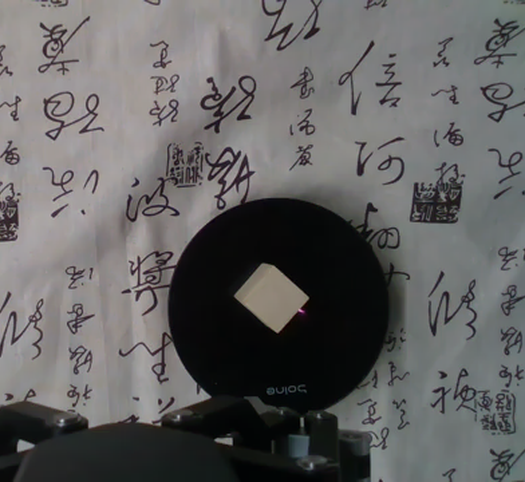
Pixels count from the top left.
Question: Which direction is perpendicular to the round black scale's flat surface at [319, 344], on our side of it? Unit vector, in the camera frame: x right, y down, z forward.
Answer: x=0.26, y=0.06, z=-0.96

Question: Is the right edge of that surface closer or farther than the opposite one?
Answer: farther

